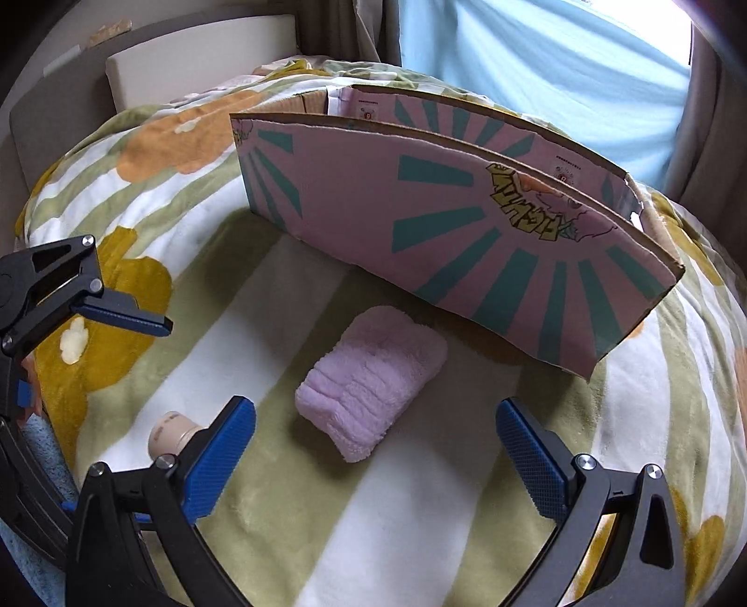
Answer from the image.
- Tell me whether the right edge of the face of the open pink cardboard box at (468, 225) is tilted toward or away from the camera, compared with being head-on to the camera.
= Toward the camera.
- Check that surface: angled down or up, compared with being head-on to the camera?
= Down.
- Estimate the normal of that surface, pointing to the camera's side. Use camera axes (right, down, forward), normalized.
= (-0.54, 0.60, -0.58)
